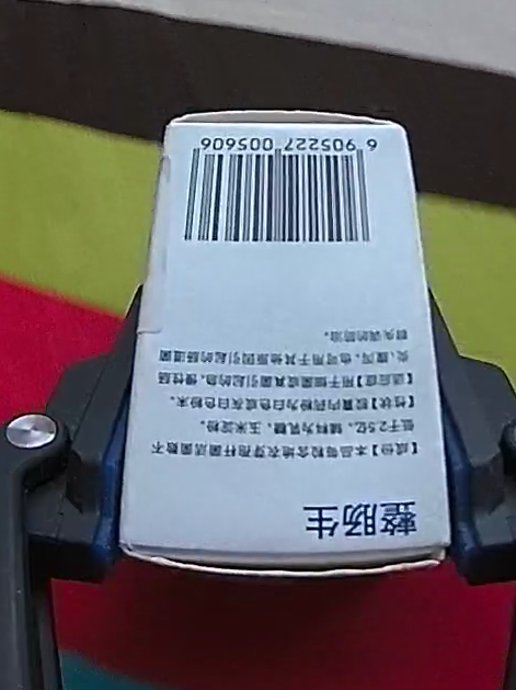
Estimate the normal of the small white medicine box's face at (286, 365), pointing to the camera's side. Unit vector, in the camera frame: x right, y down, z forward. [-0.06, -0.39, -0.92]
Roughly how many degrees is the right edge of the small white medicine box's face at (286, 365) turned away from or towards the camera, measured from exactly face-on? 1° towards
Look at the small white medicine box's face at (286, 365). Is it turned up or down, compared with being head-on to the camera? Up
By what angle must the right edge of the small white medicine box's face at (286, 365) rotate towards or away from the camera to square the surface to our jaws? Turn it 3° away from the camera
